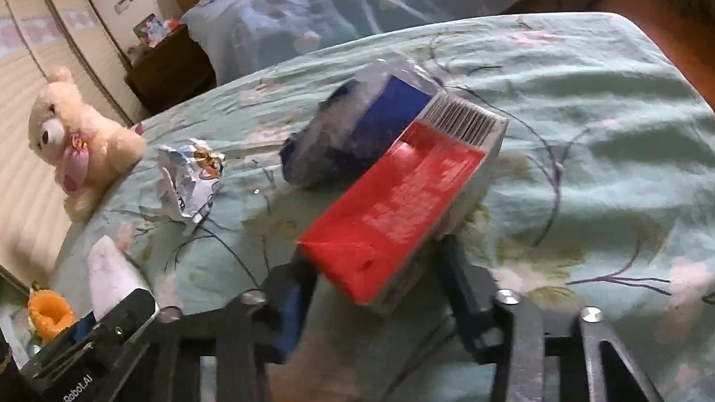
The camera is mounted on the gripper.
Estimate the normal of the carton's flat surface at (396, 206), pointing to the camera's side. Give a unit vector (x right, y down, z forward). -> (-0.21, -0.45, -0.87)
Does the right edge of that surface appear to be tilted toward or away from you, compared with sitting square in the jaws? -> Toward.
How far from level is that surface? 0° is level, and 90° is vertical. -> 12°.
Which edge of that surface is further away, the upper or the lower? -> Upper.
